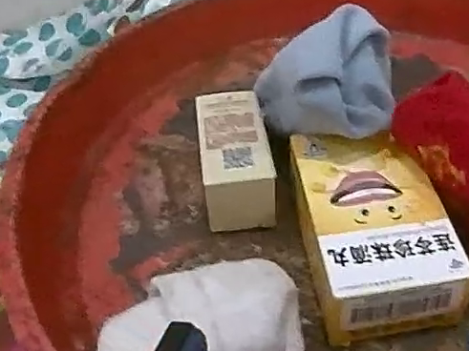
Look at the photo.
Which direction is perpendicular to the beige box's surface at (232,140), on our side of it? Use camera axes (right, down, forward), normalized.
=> x=-0.09, y=-0.72, z=-0.69
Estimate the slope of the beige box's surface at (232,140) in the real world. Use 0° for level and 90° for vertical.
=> 1 degree
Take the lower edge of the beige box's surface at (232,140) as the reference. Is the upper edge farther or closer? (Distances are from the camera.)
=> farther
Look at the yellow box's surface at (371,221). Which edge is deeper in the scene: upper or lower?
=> upper
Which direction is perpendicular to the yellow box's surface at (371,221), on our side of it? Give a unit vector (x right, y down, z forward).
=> x=-0.06, y=-0.73, z=-0.68
